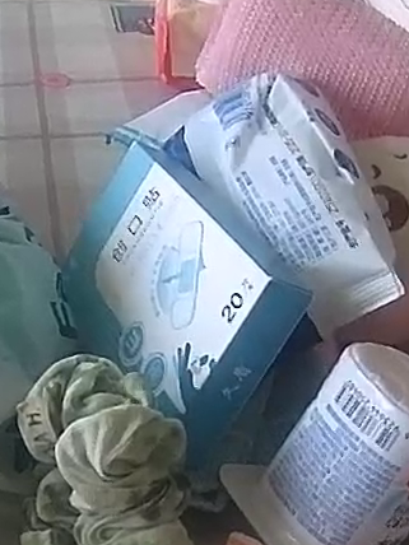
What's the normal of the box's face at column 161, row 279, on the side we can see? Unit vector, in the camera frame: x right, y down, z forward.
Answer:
[-0.75, -0.29, -0.60]
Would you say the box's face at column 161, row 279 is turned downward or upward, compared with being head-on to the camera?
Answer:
Up.
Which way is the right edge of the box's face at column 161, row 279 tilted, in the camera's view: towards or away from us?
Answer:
Towards.
